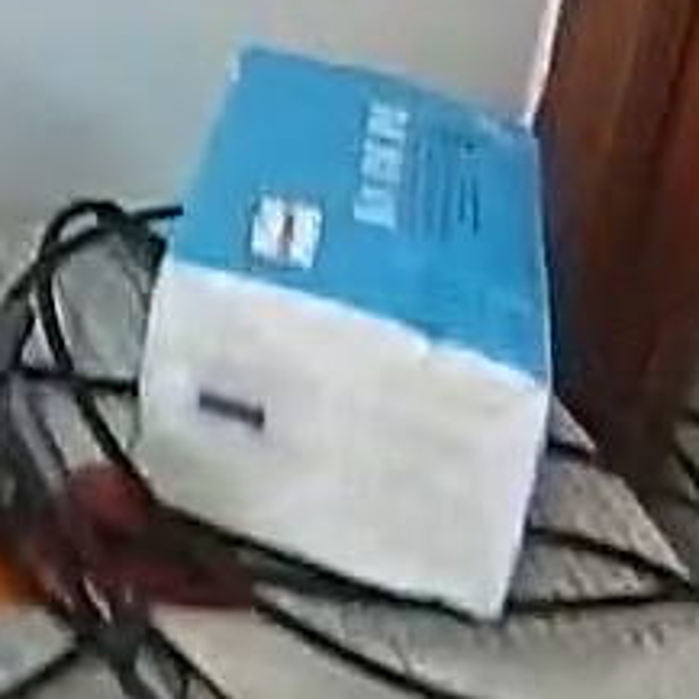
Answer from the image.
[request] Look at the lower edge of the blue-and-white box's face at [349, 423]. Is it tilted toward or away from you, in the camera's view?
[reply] Away
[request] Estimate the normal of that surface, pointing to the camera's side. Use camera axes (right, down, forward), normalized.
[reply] x=-0.09, y=0.39, z=-0.92
